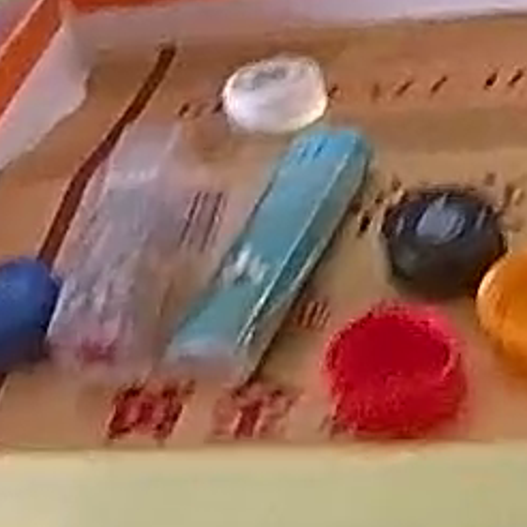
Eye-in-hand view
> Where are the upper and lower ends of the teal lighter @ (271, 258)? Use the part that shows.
(344, 127) and (200, 389)
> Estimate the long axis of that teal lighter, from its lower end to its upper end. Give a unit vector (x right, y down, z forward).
(0.38, -0.68, 0.62)
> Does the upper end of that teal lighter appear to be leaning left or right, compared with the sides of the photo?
right
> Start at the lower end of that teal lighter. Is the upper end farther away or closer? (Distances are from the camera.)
farther away
